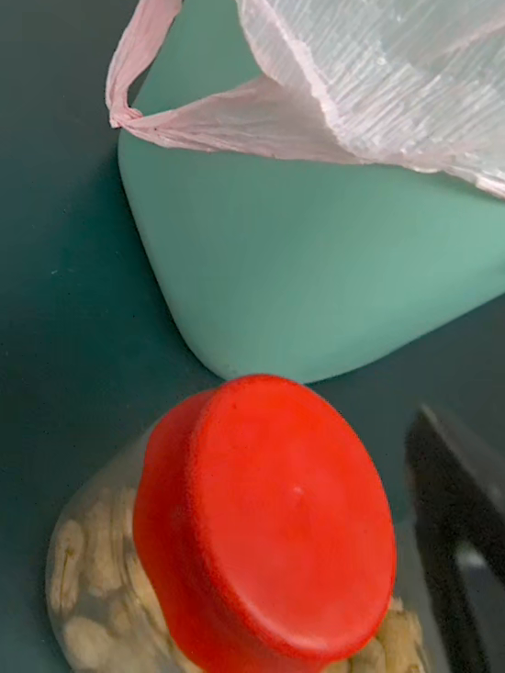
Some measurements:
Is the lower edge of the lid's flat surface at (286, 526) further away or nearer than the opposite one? nearer
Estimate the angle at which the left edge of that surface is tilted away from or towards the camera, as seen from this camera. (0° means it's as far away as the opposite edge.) towards by 32 degrees
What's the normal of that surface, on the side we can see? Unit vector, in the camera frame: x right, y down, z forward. x=0.49, y=-0.40, z=-0.77
